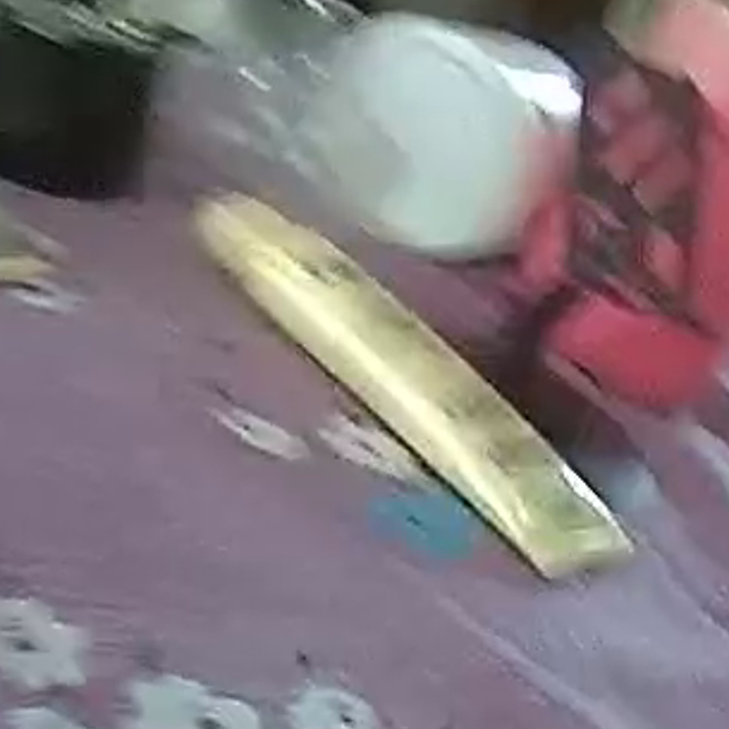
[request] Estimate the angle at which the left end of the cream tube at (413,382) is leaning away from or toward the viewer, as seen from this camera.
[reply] Away from the viewer by 22°
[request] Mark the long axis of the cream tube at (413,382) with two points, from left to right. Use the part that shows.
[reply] (204,203) and (605,580)
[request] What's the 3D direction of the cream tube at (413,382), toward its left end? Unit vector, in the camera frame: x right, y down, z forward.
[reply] [-0.68, -0.62, 0.40]
